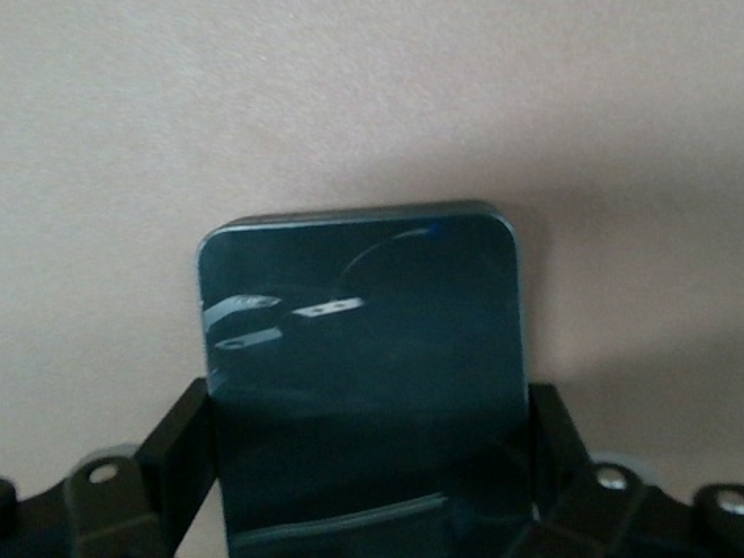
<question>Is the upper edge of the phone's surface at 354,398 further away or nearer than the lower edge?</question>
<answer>Nearer</answer>
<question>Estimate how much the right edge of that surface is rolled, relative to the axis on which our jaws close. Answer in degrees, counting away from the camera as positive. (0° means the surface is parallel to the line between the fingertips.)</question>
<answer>-4</answer>
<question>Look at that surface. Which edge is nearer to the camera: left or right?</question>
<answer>The right edge</answer>
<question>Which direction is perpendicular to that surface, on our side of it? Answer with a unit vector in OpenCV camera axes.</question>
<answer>x=-0.13, y=0.21, z=-0.97</answer>
